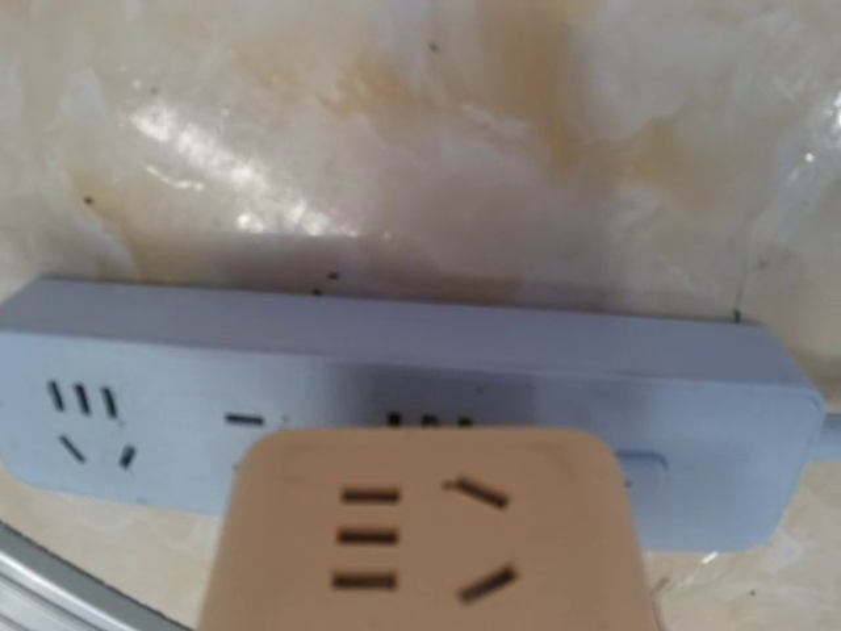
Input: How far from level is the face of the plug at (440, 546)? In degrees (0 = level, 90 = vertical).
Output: 82°
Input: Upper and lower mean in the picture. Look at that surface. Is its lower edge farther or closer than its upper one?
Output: Closer
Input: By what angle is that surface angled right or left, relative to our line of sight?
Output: 1° right
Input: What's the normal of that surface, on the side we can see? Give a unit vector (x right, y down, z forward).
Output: [0.00, -0.80, -0.61]
